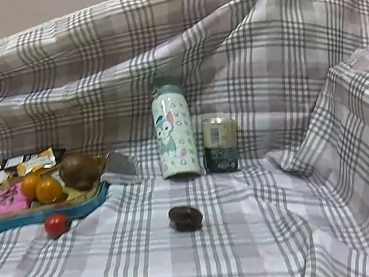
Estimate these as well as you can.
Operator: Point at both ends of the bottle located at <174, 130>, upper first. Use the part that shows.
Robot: <167, 83> and <180, 177>
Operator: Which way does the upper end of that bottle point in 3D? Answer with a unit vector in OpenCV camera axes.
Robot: (-0.12, -0.90, 0.41)
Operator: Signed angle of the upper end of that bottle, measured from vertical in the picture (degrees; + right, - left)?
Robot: -8
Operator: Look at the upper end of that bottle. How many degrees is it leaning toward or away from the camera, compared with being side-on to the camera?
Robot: Away from the camera by 26 degrees.
